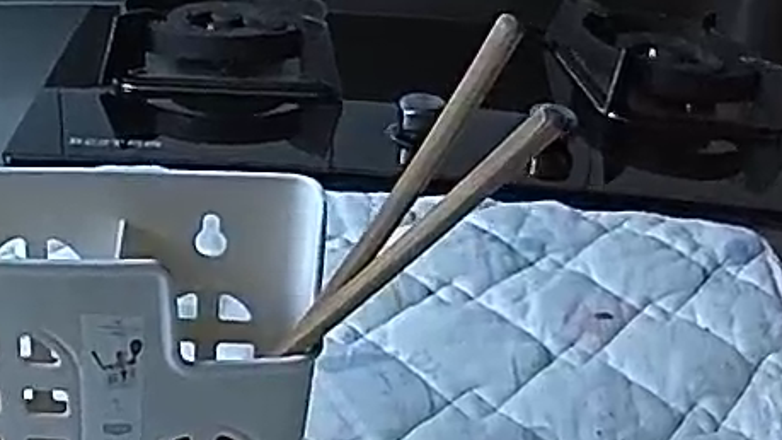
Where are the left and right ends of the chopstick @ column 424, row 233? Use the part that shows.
column 278, row 353 and column 564, row 109
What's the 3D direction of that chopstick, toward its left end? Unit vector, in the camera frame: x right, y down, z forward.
x=-0.61, y=0.52, z=0.60
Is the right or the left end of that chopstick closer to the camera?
right
